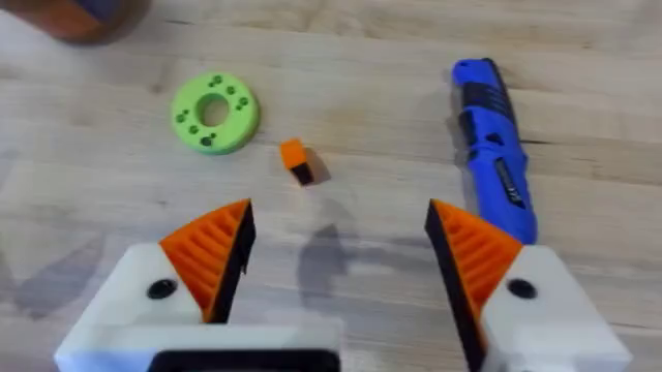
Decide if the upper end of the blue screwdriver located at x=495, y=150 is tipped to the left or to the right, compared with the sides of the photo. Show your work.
Ends: upper x=475, y=55; lower x=515, y=246
Result: Left
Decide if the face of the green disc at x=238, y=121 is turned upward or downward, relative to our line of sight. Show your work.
Normal (right, down, forward): [-0.05, -0.16, -0.99]
Result: Up
